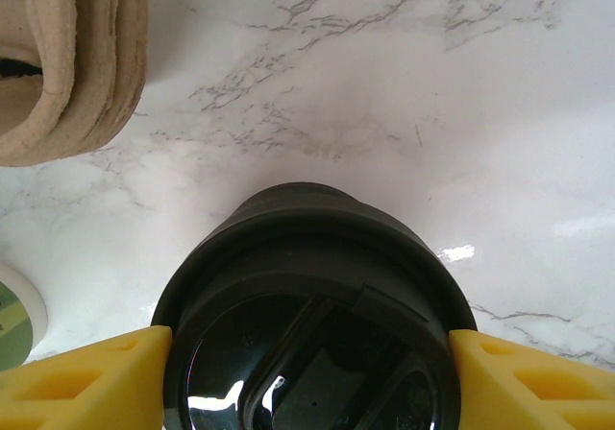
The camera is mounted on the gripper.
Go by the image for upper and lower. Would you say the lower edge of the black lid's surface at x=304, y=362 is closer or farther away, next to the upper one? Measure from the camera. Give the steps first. Normal (right, down, forward): (-0.06, 0.24, -0.97)
Result: Farther away
